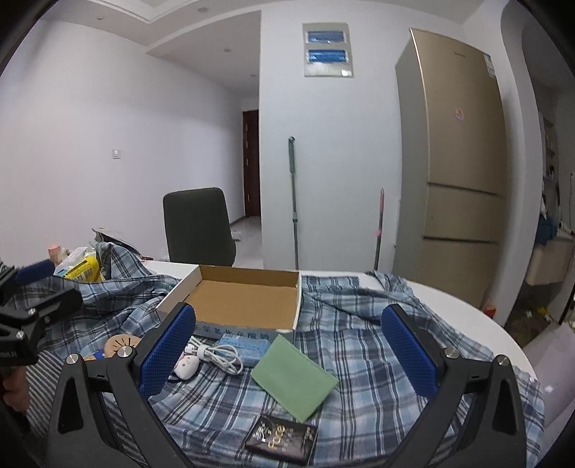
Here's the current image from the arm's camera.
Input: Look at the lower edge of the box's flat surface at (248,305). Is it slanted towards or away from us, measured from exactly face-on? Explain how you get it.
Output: Normal (right, down, forward): [0.00, -0.95, -0.33]
Result: towards
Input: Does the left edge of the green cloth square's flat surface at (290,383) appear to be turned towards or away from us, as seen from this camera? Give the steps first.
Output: Normal (right, down, forward): [-0.49, -0.47, -0.74]
Result: away
